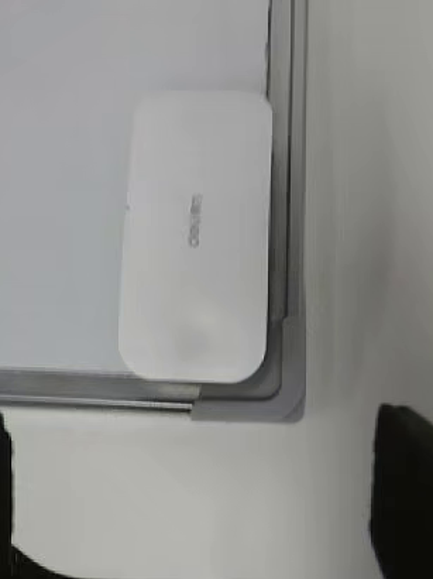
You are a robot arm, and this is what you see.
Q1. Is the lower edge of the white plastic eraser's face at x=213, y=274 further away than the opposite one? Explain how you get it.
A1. Normal (right, down, forward): [-0.15, -0.32, -0.93]
Result: No.

